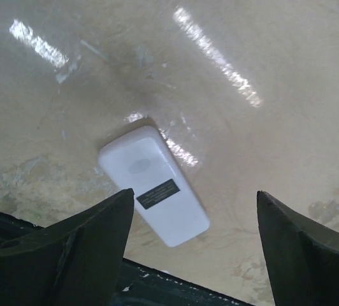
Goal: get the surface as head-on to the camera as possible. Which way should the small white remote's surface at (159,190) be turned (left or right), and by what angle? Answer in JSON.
{"turn": "left", "degrees": 10}
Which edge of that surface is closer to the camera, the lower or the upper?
The upper edge.
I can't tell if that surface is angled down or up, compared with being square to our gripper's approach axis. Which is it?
Up.
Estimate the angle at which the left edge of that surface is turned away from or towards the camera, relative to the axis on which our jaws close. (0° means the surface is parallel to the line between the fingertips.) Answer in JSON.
{"direction": "towards", "degrees": 17}
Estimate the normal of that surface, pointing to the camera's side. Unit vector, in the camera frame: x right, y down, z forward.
[0.16, 0.44, -0.88]
